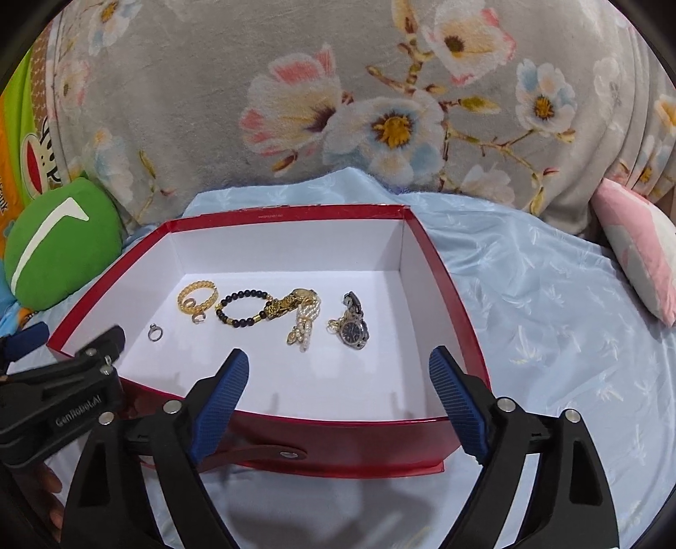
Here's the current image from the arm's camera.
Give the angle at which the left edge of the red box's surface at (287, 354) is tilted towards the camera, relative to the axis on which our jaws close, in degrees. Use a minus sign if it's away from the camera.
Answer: -2
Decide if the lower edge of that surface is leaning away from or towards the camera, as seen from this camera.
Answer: towards
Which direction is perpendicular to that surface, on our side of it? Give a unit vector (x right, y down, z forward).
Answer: [-0.04, -0.82, -0.57]
